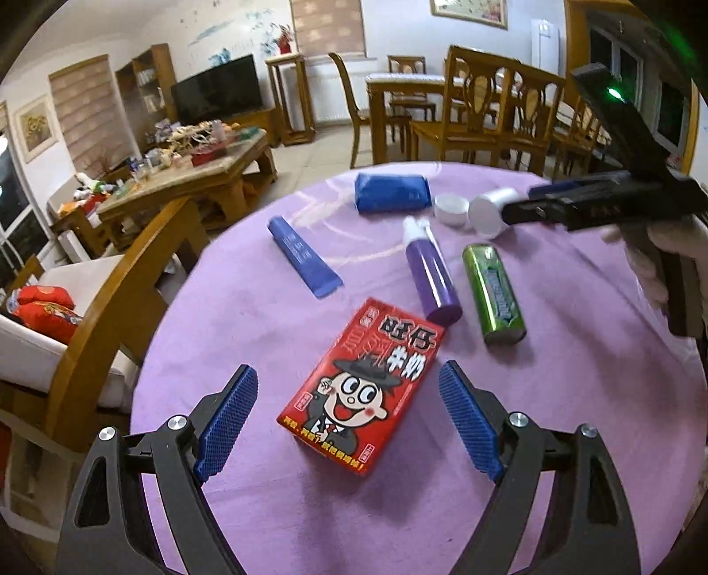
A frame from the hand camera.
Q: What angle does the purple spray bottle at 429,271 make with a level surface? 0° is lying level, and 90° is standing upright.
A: 1°
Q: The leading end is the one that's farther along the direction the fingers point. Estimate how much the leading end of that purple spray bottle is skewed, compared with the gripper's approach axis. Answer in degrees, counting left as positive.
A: 1
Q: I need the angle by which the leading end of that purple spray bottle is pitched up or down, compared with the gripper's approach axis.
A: up by 31°
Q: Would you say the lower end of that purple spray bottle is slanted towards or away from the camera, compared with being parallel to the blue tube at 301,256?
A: towards the camera
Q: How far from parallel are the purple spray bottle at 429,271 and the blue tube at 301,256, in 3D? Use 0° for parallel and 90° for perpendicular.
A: 39°
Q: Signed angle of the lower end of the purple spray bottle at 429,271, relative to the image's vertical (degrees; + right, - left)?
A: 19
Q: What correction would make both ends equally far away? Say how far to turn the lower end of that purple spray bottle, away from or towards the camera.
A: turn it away from the camera by 48°
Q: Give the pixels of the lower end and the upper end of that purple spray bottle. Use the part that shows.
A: 447,328 and 408,215
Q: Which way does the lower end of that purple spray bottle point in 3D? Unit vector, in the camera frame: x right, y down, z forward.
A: (0.03, 0.70, -0.71)
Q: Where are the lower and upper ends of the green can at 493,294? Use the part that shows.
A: 508,346 and 474,242
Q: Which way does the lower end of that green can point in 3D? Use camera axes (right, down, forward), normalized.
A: (-0.06, 0.75, -0.66)
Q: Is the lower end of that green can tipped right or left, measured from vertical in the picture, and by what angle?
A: right by 18°
